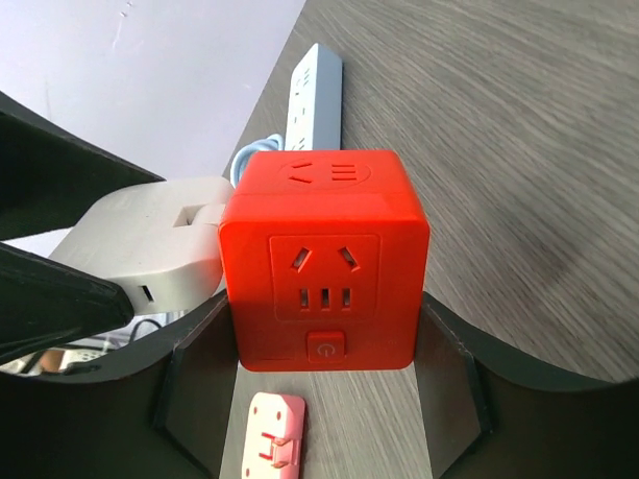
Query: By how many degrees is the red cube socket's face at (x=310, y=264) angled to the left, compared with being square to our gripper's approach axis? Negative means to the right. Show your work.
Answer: Normal (right, down, forward): [-0.02, 0.44, -0.90]
Fingers: [0.03, -0.75, 0.66]
Result: -1
